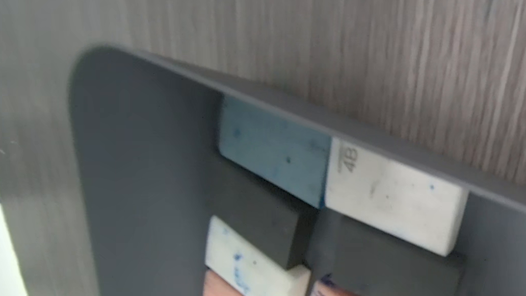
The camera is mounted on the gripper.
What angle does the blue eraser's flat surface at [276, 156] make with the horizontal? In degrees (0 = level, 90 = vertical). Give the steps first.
Normal (right, down, forward): x=-0.75, y=0.14, z=-0.65
Up: x=-0.74, y=0.15, z=-0.65
Result: 1 degree

